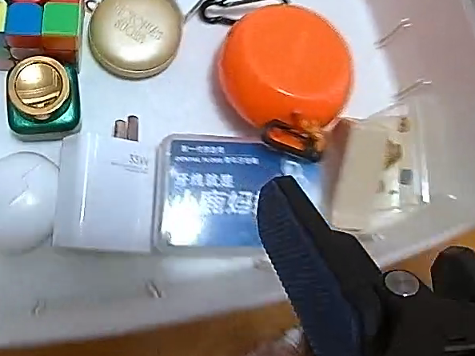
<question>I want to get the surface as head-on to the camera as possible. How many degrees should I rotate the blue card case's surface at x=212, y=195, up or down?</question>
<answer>Turn it 7° down</answer>
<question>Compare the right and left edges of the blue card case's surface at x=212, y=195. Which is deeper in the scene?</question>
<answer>Right</answer>
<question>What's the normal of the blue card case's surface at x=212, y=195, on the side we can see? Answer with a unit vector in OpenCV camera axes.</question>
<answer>(0.25, -0.15, -0.96)</answer>
